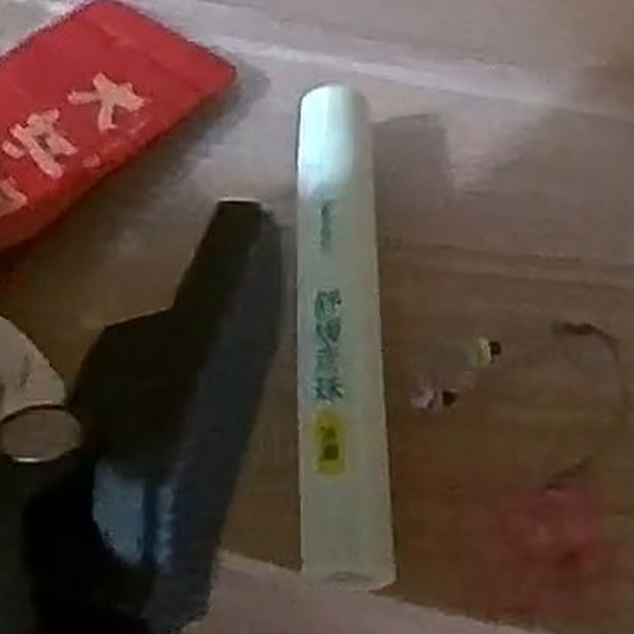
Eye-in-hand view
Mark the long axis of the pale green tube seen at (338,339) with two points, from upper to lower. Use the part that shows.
(333,85) and (349,590)
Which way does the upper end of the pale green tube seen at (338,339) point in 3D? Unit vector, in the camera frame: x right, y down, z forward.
[-0.01, -0.88, 0.48]
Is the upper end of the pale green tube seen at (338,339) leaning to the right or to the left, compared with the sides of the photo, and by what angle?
left by 2 degrees
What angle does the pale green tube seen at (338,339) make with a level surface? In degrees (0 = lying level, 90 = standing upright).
1 degree
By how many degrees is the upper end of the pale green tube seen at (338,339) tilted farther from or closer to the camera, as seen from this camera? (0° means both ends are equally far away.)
farther by 29 degrees
